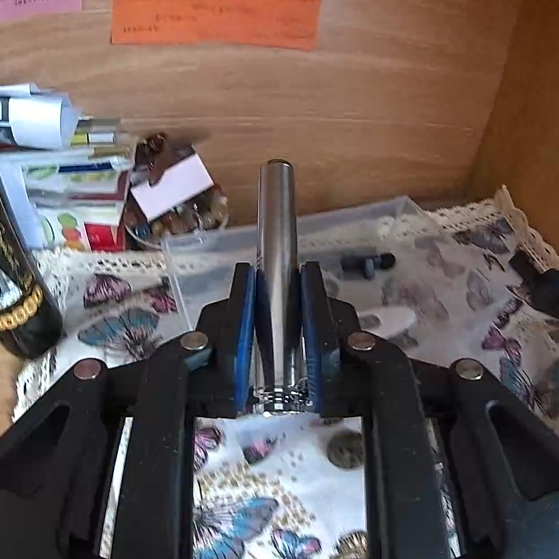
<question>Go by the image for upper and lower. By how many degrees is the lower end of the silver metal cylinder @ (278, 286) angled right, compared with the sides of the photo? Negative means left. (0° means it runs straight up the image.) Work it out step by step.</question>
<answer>Ends: lower (280, 412); upper (276, 159)
Result: 1</answer>
